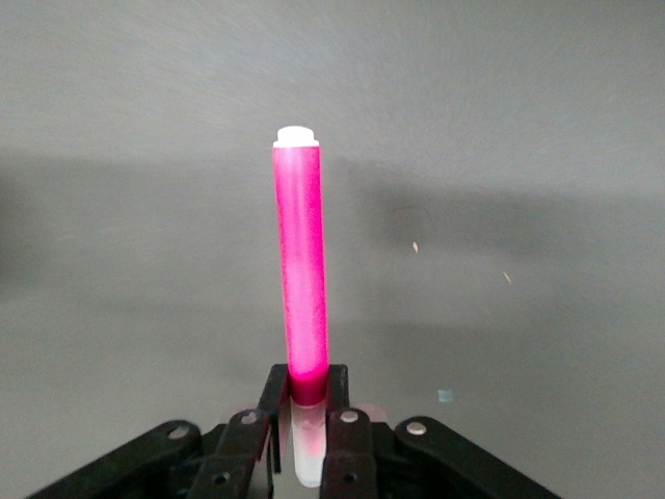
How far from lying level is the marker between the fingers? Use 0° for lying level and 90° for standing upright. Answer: 1°
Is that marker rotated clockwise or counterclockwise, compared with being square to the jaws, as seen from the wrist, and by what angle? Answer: 0°
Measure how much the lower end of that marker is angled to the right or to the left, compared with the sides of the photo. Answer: 3° right
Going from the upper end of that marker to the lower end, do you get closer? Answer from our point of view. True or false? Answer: false
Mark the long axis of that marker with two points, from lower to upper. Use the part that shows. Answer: x=312, y=486 and x=296, y=127
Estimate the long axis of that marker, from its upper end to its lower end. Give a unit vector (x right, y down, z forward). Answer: (0.02, 0.97, 0.24)
